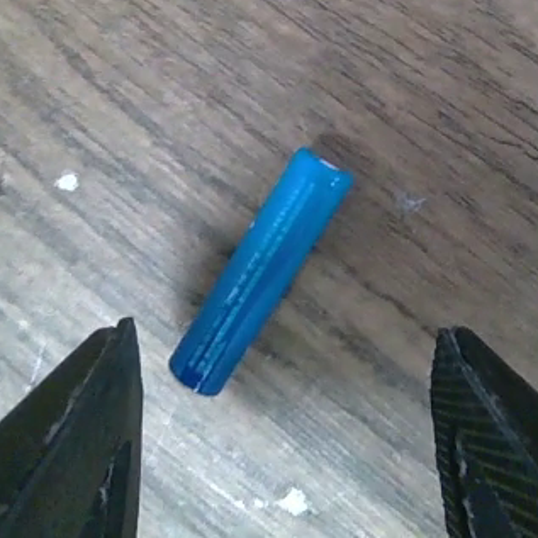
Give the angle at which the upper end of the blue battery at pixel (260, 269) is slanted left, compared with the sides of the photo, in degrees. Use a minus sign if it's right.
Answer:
-32
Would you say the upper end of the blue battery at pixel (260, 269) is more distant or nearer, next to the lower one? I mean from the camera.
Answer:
Nearer.
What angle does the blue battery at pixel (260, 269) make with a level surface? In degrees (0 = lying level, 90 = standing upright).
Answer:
2°.
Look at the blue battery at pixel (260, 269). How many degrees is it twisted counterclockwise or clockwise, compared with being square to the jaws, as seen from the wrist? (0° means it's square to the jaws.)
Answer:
Clockwise by 33°.
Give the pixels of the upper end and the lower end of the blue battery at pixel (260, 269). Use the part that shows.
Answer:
(327, 160) and (188, 386)
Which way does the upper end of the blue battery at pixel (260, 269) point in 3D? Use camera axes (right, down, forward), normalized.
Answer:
(0.51, -0.82, -0.26)
